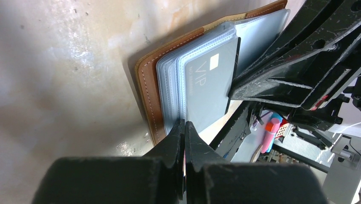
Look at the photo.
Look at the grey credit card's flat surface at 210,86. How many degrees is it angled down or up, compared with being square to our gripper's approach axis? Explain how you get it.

Normal (right, down, forward): x=0.65, y=0.49, z=-0.58
Fingers: x=0.01, y=-0.76, z=0.65
Result: 9 deg up

